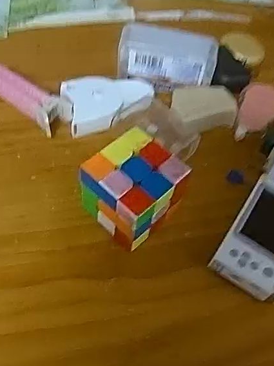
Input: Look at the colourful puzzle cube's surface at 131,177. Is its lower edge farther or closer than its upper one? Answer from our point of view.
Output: Closer.
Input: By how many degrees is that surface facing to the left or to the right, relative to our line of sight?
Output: 5° right.
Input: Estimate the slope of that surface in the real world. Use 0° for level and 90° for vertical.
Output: 0°.
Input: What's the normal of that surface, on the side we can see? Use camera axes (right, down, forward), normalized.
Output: (0.09, -0.54, -0.84)
